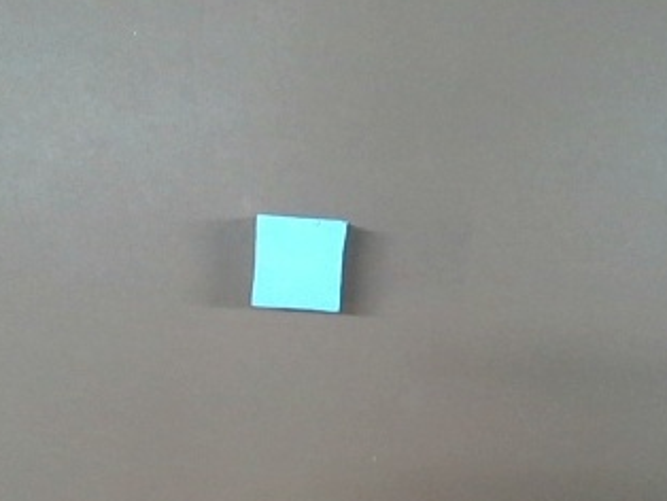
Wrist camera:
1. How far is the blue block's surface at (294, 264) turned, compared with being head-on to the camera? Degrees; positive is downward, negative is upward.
3
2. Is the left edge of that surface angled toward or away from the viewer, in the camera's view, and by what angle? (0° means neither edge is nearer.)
0°
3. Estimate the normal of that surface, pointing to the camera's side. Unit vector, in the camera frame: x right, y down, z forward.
[0.05, 0.04, -1.00]
